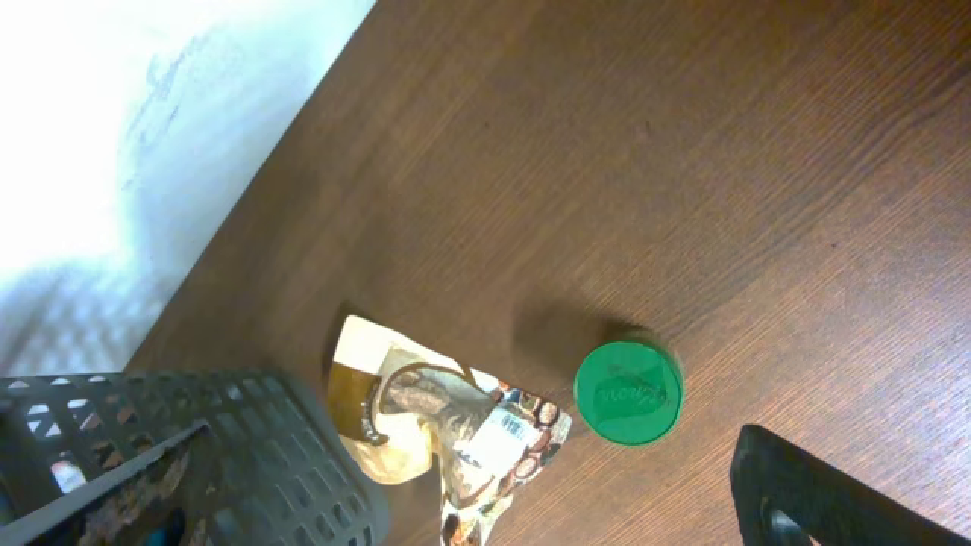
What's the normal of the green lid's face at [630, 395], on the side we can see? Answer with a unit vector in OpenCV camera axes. (-0.35, -0.02, -0.94)
